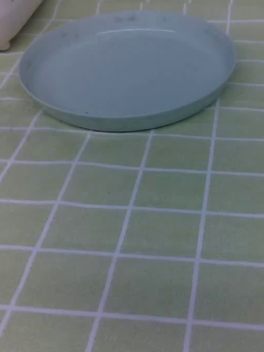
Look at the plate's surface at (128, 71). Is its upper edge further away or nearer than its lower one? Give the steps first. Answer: Normal (right, down, forward): [-0.12, -0.73, -0.67]
Result: further away
